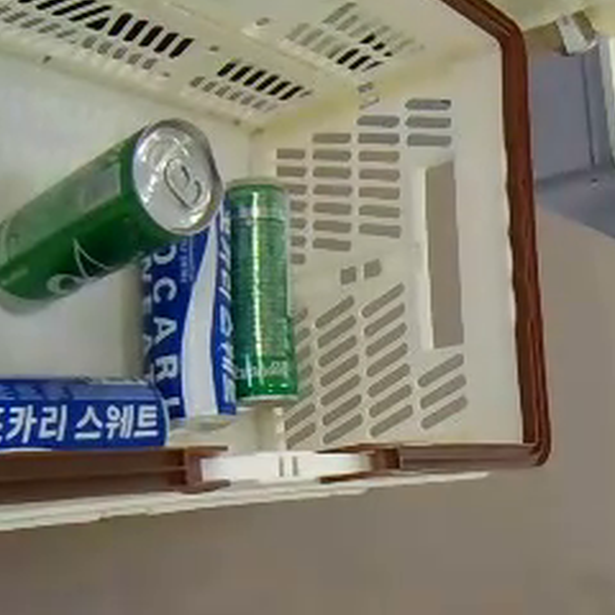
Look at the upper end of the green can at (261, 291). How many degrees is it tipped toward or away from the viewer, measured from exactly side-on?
14° away from the viewer
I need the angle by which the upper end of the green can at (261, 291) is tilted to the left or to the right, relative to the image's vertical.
2° to the left
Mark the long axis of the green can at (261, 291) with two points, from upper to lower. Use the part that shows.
(259, 179) and (268, 403)
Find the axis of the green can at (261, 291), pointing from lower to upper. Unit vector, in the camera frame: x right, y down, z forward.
x=-0.07, y=-0.97, z=0.22
